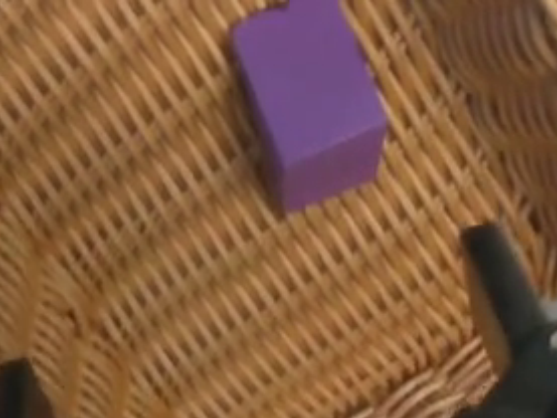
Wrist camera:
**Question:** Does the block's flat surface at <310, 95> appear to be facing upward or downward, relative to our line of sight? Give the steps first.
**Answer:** Normal (right, down, forward): x=0.03, y=-0.17, z=-0.98
Result: Up

